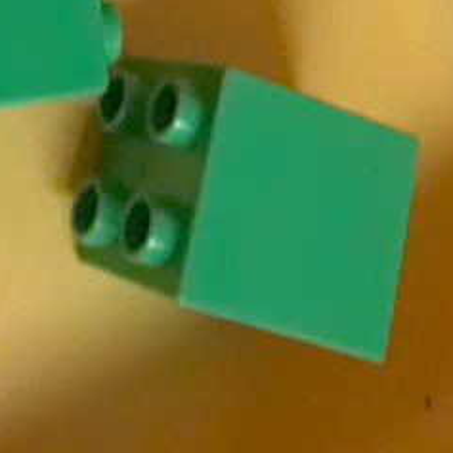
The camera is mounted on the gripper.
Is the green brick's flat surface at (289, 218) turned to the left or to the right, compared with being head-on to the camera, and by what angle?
35° to the right
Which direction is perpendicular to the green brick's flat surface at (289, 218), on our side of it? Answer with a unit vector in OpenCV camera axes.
x=0.53, y=0.14, z=-0.84
